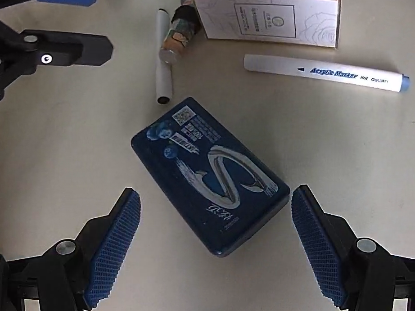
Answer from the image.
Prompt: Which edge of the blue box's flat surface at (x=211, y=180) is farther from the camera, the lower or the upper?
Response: Upper.

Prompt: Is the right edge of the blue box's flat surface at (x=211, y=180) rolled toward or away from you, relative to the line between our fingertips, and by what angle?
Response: 11 deg toward.

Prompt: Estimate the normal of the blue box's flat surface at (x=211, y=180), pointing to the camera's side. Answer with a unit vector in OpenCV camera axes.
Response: x=-0.21, y=-0.46, z=-0.86

